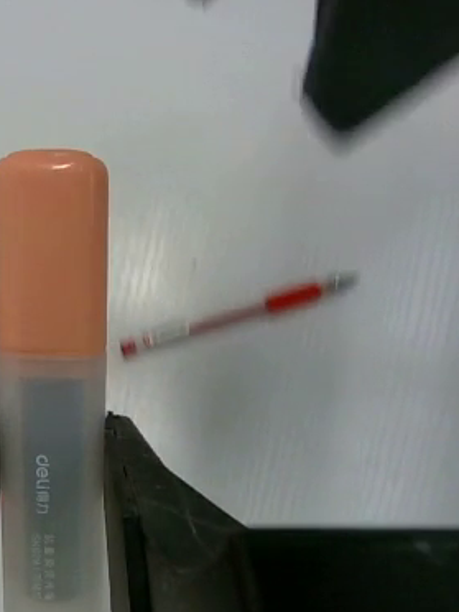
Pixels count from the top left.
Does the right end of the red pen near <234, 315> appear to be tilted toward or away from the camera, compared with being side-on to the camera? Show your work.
Ends: right <357, 279>; left <121, 349>
Axis, left to right (right, down, forward): x=0.92, y=-0.28, z=0.27
Result: Away.
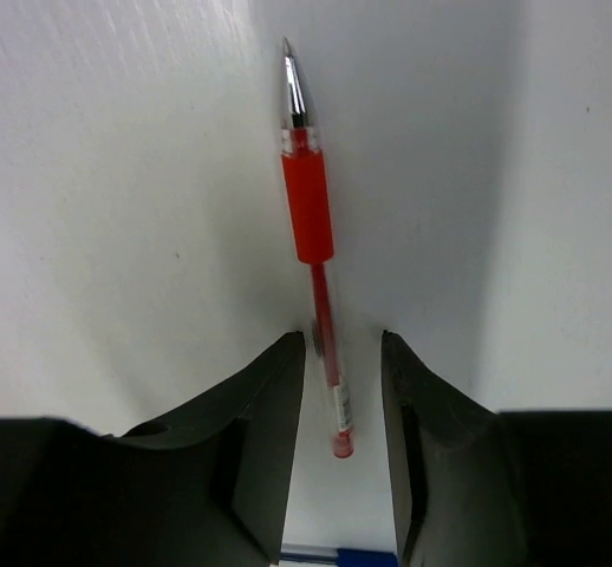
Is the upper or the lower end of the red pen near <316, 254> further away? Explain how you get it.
Ends: upper <286, 39>; lower <344, 457>
Axis, lower to upper (right, down, forward): x=-0.13, y=-0.83, z=-0.55
Result: Lower.
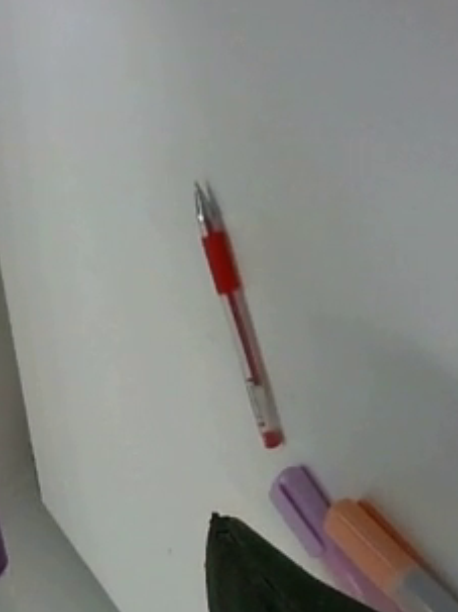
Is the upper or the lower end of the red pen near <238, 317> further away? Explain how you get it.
Ends: upper <199, 183>; lower <276, 447>
Axis, lower to upper (right, down, forward): x=-0.29, y=-0.94, z=-0.20
Result: Lower.
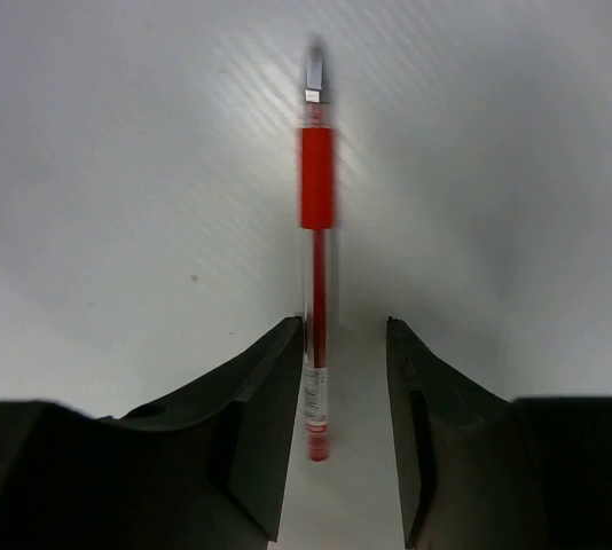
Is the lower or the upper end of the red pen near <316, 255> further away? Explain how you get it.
Ends: upper <315, 42>; lower <317, 461>
Axis, lower to upper (right, down, forward): x=-0.01, y=-0.95, z=-0.32
Result: Lower.
